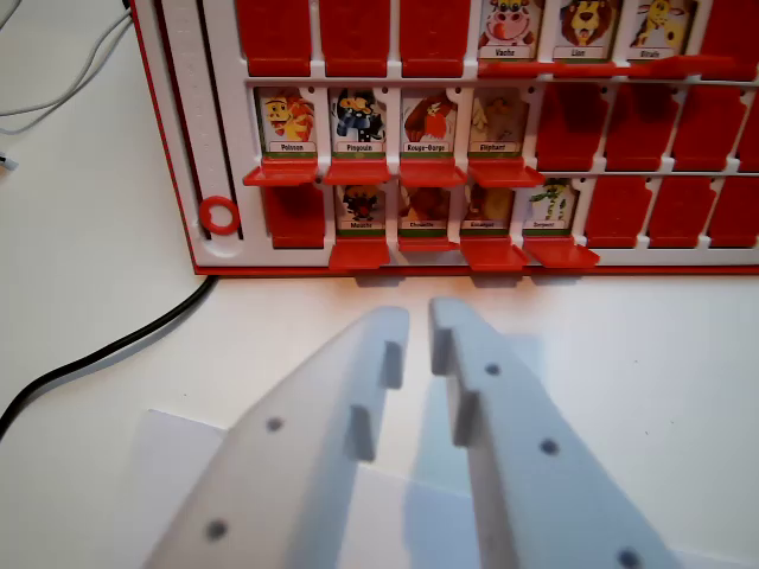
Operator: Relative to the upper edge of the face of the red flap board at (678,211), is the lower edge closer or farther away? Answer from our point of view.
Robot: farther away
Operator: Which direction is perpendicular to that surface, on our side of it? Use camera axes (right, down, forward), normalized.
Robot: (-0.01, 0.49, -0.87)
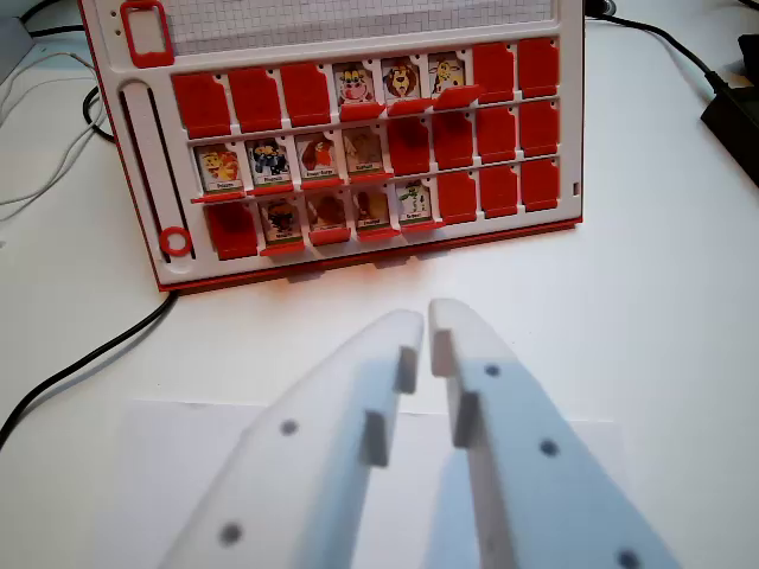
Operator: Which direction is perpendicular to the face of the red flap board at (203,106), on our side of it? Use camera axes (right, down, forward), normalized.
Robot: (0.16, 0.29, -0.94)
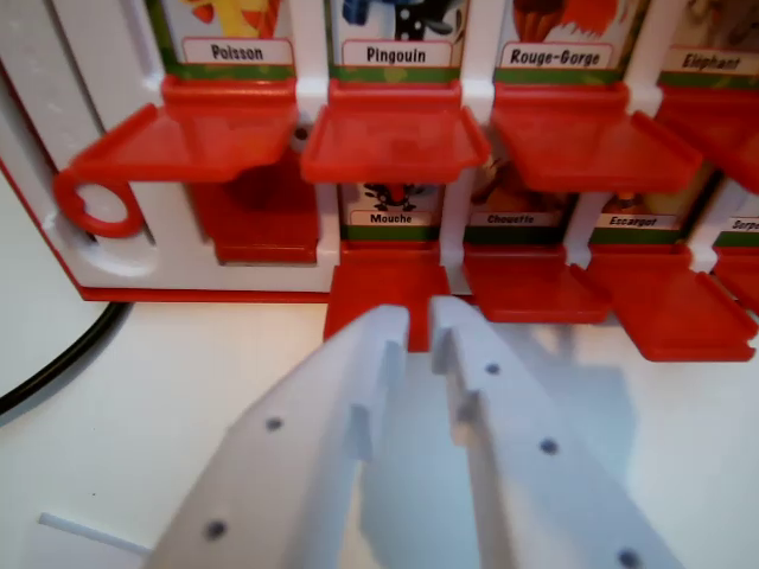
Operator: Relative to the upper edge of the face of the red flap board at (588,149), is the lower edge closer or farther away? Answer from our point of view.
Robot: closer
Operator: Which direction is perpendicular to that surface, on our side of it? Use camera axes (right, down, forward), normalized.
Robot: (0.01, -0.77, -0.64)
